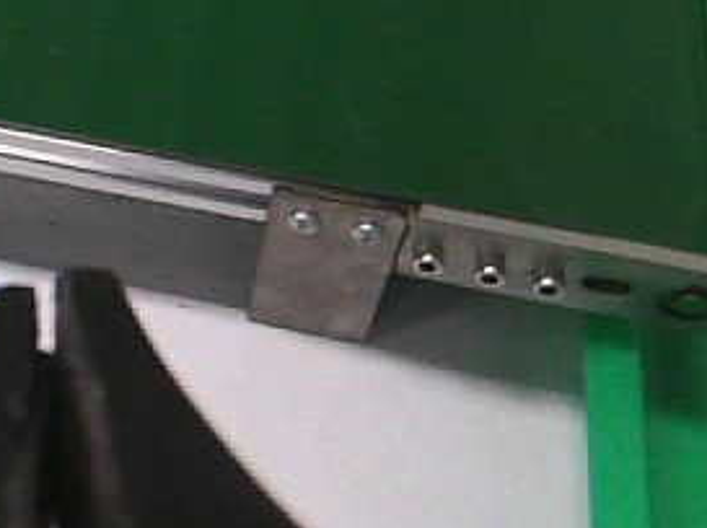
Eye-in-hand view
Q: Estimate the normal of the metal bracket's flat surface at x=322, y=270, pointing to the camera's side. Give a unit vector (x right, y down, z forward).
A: [-0.10, 0.86, -0.50]
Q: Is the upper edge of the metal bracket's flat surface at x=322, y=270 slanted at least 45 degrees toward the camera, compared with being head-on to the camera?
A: yes
